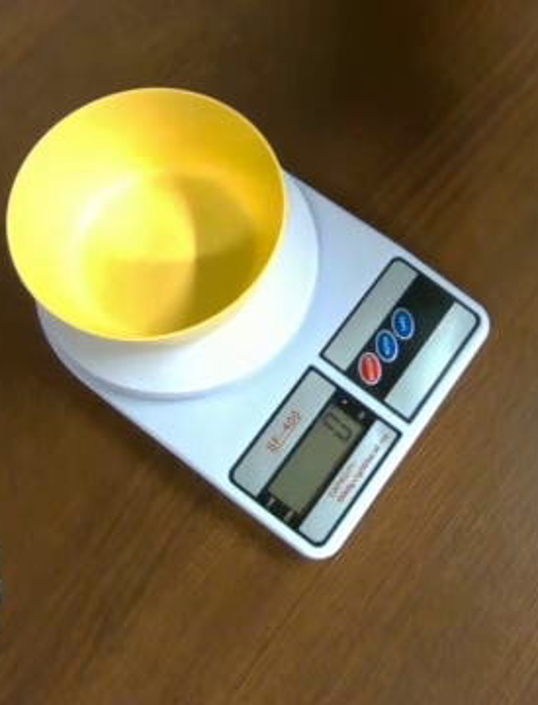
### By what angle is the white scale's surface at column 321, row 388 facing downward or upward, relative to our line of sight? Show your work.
Normal (right, down, forward): x=0.02, y=-0.22, z=-0.97
Result: 10 degrees up

